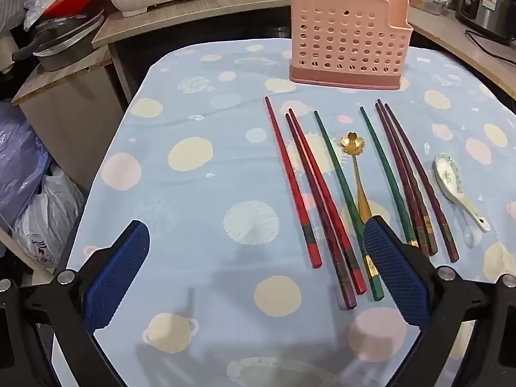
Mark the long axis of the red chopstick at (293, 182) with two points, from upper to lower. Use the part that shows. (265, 96) and (318, 268)
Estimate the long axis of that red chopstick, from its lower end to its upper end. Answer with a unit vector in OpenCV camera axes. x=-0.15, y=-0.80, z=0.58
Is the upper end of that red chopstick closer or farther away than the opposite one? Farther away.
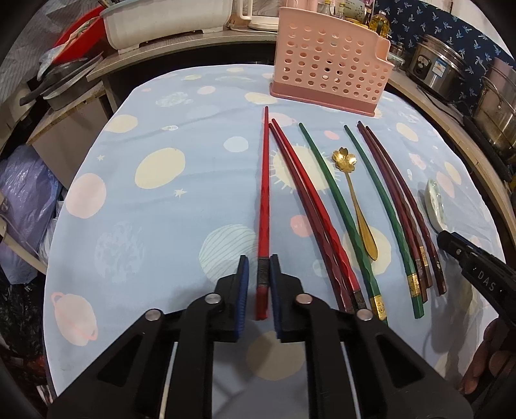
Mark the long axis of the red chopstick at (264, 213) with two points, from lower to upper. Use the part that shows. (261, 320) and (266, 106)
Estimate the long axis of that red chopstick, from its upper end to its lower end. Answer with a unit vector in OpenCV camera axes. x=-0.04, y=0.83, z=-0.56
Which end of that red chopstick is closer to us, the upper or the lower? Lower.
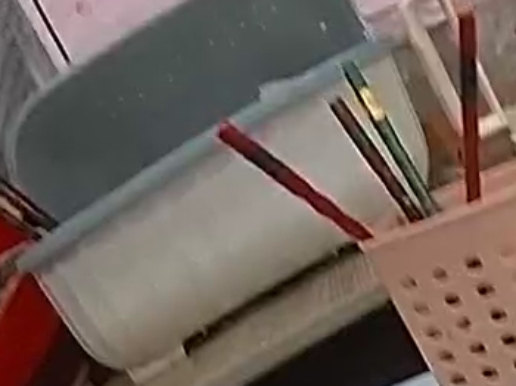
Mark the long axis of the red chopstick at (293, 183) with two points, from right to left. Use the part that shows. (368, 241) and (219, 125)
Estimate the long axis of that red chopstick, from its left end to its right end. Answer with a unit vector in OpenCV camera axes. x=0.79, y=0.60, z=0.13
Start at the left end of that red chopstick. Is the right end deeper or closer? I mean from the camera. Deeper.
